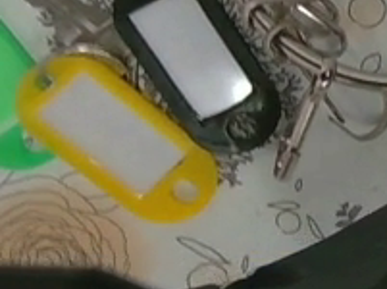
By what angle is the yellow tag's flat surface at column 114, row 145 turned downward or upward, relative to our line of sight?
down by 15°
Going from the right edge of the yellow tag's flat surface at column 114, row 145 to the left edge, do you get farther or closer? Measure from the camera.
farther
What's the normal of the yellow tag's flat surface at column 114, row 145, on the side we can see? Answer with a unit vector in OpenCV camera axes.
[-0.21, 0.26, -0.94]
